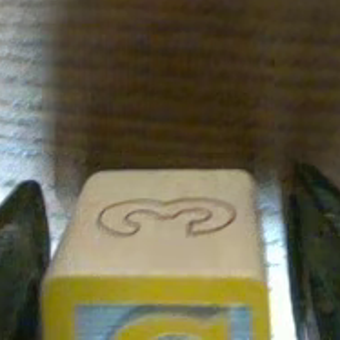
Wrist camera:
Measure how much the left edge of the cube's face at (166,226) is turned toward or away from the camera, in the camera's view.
3 degrees away
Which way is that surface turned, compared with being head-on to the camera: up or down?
up
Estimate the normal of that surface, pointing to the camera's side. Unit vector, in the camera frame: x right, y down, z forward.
x=-0.02, y=-0.90, z=-0.43
